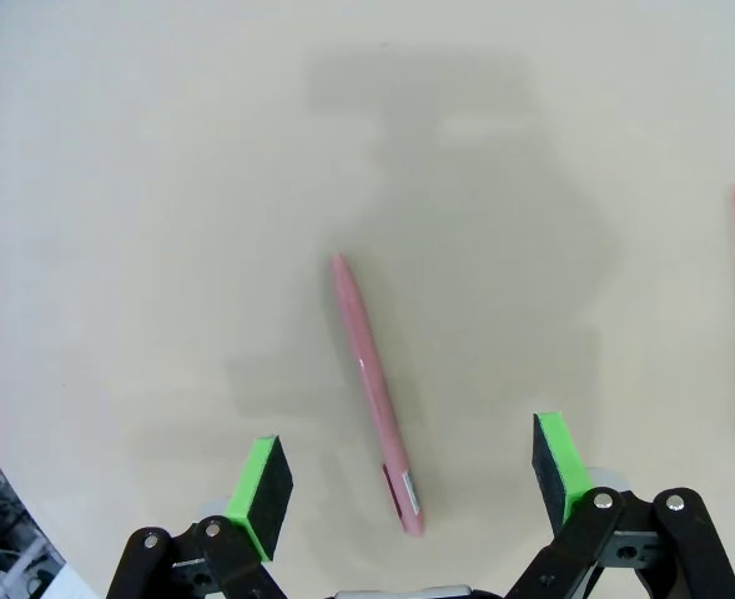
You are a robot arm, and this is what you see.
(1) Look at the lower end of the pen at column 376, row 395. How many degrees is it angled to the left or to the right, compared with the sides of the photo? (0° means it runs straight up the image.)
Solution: 15° right
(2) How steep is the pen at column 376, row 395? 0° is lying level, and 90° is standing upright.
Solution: 1°
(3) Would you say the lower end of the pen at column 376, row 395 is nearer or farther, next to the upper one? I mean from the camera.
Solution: Farther
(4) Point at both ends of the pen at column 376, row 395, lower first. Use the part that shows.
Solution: column 416, row 536 and column 339, row 254
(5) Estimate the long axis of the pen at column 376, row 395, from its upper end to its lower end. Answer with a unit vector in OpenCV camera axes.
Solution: [0.23, 0.94, 0.25]
